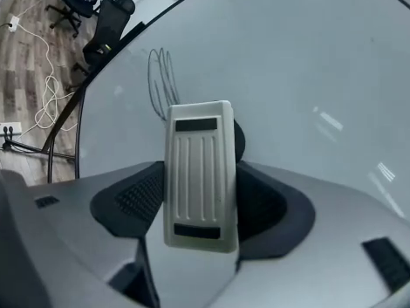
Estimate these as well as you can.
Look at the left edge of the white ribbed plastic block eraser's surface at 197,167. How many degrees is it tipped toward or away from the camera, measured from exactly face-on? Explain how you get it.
Normal (right, down, forward): (-0.20, -0.08, -0.98)
Result: 15° away from the camera.

